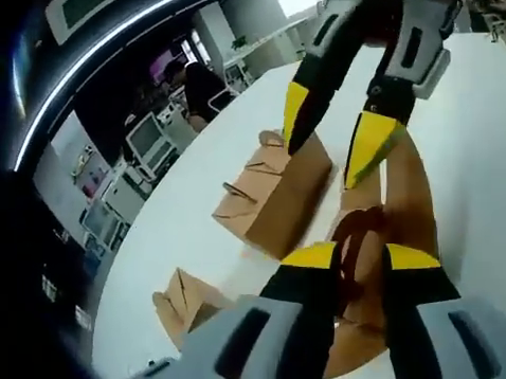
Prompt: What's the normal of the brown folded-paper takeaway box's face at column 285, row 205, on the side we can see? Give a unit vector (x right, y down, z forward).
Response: (0.58, 0.12, -0.80)

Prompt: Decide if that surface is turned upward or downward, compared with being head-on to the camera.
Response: Down

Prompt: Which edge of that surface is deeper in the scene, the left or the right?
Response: Right

